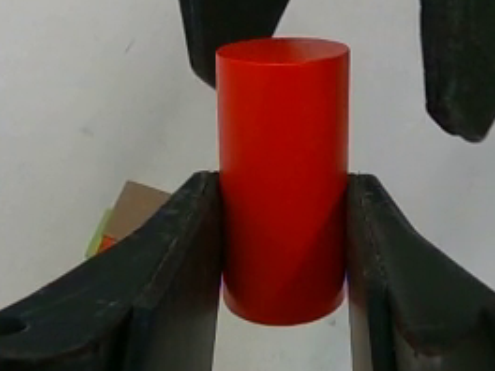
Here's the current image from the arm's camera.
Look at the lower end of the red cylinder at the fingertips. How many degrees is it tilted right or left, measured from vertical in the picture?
right by 2 degrees
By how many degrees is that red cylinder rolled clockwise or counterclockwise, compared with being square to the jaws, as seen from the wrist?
counterclockwise by 2 degrees
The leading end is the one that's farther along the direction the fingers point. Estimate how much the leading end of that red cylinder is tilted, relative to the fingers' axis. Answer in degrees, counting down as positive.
-57
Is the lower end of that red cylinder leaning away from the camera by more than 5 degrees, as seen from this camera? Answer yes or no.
yes
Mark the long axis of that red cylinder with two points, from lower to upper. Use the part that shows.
(285, 325) and (277, 38)
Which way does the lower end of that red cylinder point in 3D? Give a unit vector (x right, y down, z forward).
x=0.04, y=0.93, z=0.36
